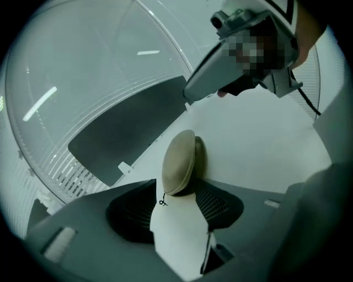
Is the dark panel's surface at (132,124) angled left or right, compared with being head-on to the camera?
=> right
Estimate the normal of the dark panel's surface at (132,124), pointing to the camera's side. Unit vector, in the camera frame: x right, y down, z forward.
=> (0.70, 0.02, -0.72)
